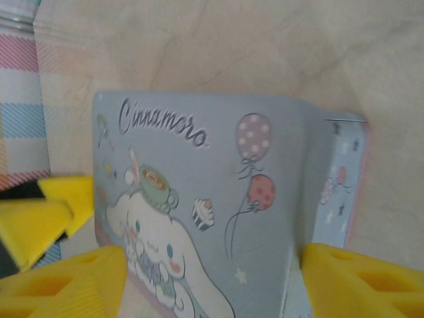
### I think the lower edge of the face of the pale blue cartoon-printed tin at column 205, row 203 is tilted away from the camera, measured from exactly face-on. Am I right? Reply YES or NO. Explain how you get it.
Normal (right, down, forward): [-0.69, 0.10, -0.71]
Result: YES

